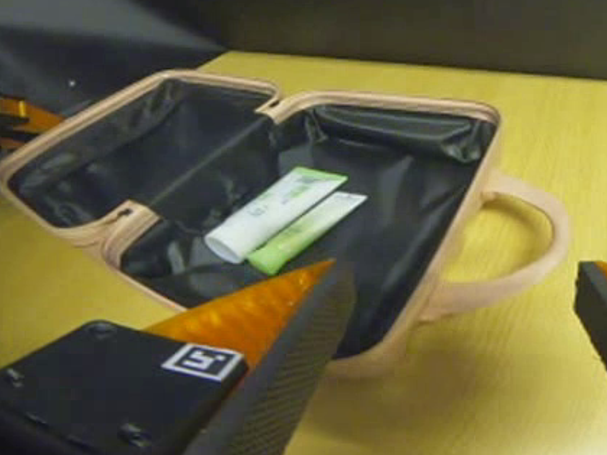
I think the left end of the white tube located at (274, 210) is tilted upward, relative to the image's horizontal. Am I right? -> no
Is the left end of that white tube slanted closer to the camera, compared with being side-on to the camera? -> yes
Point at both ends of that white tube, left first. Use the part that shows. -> (214, 253) and (336, 166)
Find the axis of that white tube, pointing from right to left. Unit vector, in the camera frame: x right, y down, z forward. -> x=-0.66, y=0.59, z=-0.46
